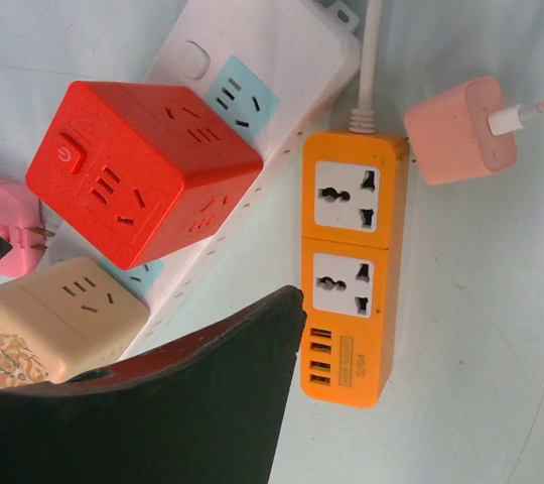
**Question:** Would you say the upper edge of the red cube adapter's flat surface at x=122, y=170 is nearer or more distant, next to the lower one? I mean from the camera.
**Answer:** Nearer.

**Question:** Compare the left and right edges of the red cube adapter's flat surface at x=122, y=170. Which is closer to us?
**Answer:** The right edge.

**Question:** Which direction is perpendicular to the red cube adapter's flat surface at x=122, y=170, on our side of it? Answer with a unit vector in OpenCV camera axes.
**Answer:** [-0.49, 0.29, -0.82]

